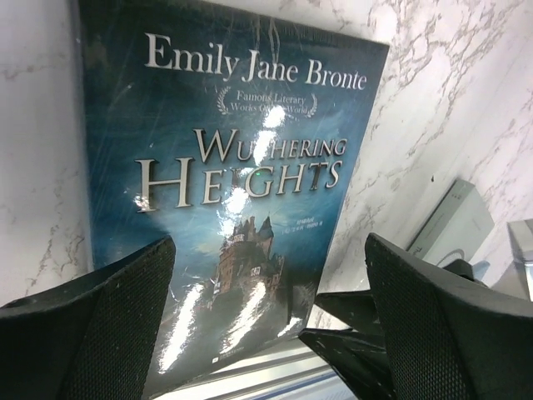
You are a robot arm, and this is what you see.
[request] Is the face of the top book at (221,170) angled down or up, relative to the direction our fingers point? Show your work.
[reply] Normal (right, down, forward): (0.55, 0.44, -0.71)
Fingers: (0.01, -0.77, 0.64)
Result: Up
